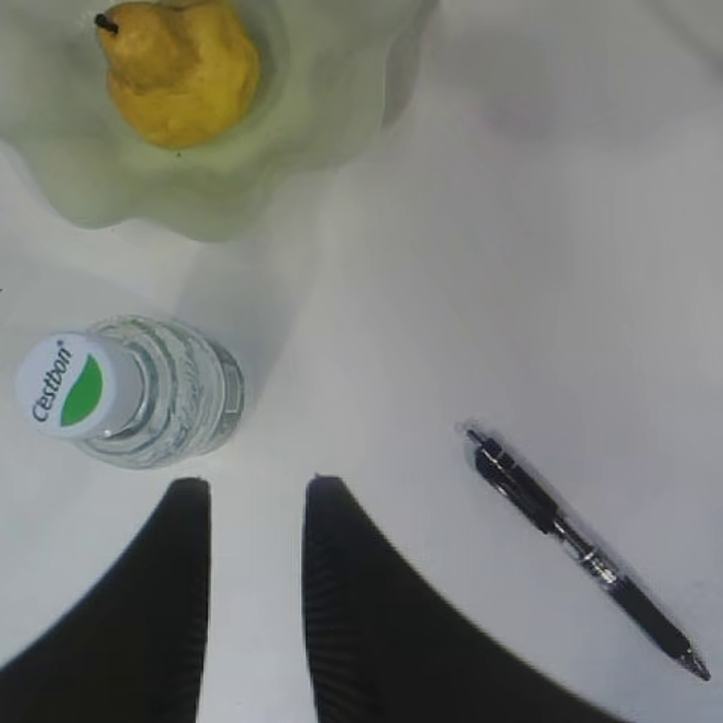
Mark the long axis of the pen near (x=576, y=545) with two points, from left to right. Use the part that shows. (x=463, y=433) and (x=710, y=678)
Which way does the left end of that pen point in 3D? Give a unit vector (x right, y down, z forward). [-0.70, -0.71, 0.04]
